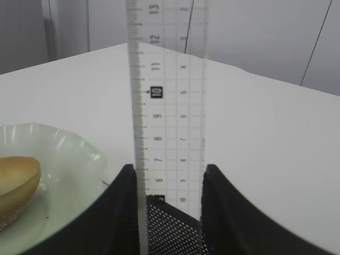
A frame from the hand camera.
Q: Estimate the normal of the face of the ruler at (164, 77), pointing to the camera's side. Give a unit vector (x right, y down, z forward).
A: [-0.03, 0.27, -0.96]
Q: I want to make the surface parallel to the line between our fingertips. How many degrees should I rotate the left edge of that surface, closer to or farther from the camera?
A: turn it 3 degrees closer to the camera
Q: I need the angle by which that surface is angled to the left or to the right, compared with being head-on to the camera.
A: 3 degrees left
